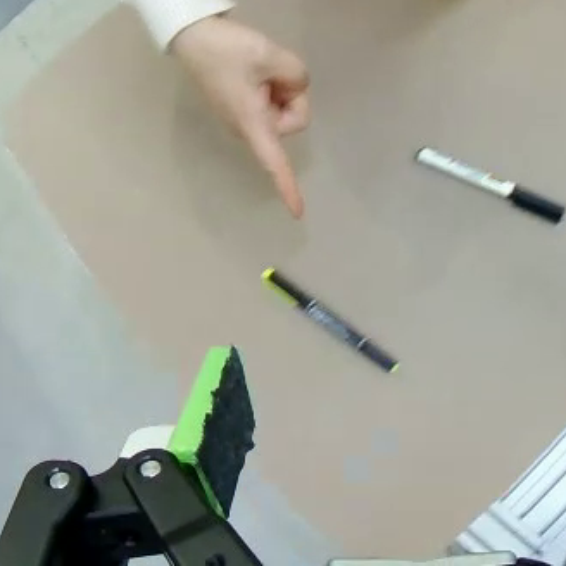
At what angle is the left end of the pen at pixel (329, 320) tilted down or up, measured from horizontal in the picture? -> 37° up
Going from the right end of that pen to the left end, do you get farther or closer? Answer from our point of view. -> Farther
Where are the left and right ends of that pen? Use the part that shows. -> (265, 271) and (395, 369)
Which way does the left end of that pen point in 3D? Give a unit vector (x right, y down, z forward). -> (-0.77, -0.59, 0.23)
